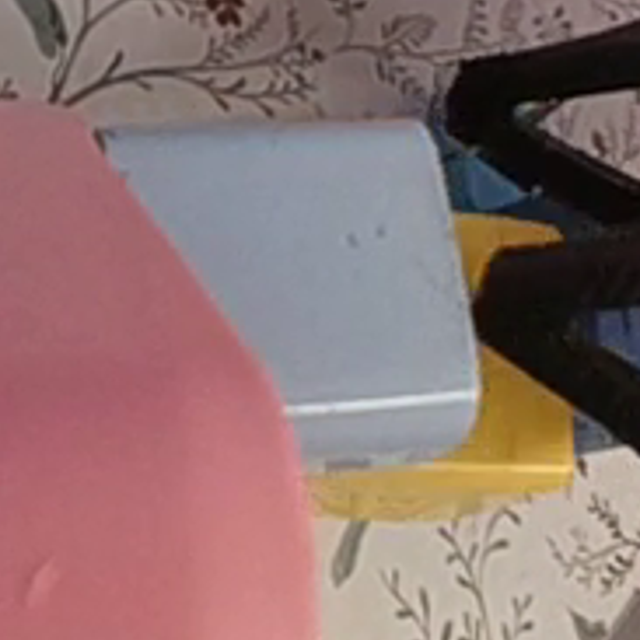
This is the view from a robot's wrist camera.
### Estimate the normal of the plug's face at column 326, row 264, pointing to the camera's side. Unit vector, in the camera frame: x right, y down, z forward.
[0.30, -0.32, -0.90]

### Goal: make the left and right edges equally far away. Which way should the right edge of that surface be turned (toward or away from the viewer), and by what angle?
Turn it toward the viewer by 19°

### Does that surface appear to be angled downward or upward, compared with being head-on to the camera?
Up

